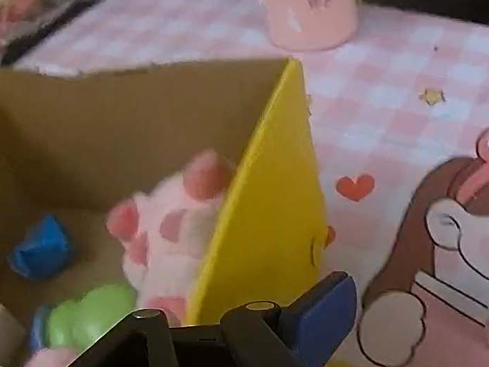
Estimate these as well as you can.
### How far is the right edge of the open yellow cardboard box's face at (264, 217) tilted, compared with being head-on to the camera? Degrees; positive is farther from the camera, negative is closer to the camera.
70

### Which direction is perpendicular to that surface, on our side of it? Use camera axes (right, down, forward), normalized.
(0.93, 0.04, -0.37)

